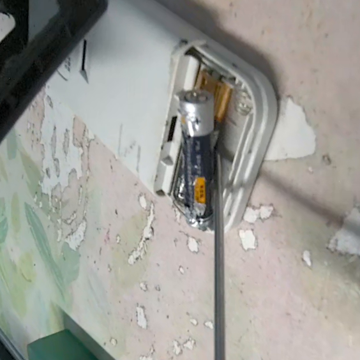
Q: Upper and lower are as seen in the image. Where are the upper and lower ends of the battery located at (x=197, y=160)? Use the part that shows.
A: (x=198, y=89) and (x=197, y=228)
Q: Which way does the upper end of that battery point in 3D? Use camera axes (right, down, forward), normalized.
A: (-0.01, -0.96, -0.30)
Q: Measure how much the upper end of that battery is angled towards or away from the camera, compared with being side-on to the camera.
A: 15 deg towards the camera.
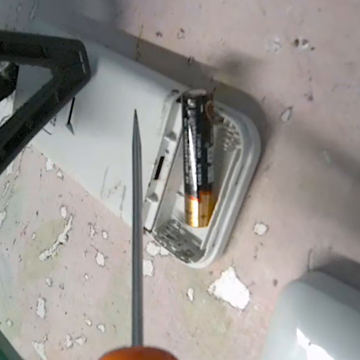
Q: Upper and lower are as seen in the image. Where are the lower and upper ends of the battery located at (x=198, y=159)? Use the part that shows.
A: (x=199, y=227) and (x=196, y=89)
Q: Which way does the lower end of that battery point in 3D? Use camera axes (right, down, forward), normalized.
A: (0.03, 0.99, 0.16)
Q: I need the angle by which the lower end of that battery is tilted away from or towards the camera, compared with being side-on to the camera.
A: 7 deg away from the camera.
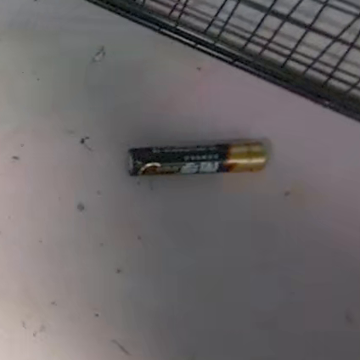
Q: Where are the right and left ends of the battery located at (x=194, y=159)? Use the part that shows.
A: (x=267, y=155) and (x=128, y=163)
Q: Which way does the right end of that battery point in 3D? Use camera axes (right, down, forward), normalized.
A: (0.96, -0.06, 0.27)
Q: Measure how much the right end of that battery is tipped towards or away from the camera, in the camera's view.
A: 17 deg away from the camera.
